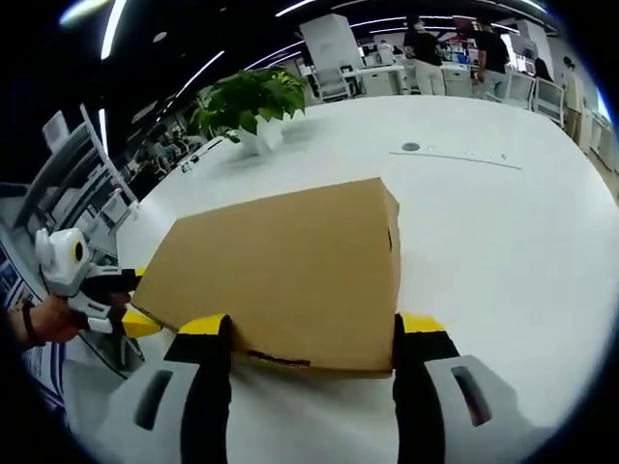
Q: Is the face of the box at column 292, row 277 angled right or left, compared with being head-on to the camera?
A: left
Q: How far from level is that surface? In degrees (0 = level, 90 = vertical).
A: 1 degree
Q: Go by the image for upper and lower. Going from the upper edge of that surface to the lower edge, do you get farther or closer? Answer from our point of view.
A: closer
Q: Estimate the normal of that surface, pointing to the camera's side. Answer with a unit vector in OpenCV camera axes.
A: [-0.32, -0.67, -0.67]
